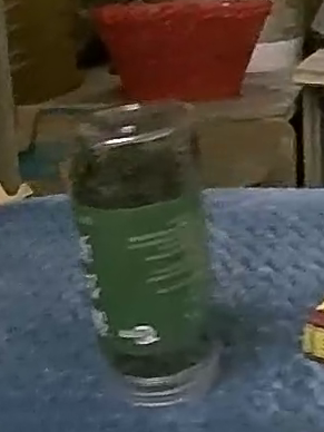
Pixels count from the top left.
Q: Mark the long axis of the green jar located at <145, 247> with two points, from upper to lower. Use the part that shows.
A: <125, 104> and <171, 391>
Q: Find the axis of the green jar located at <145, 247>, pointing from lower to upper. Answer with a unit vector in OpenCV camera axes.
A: [-0.14, -0.93, -0.35]
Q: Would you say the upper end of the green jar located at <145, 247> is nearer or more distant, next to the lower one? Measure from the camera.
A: nearer
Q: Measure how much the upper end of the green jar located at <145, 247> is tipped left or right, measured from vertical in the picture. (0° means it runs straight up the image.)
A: left by 9°
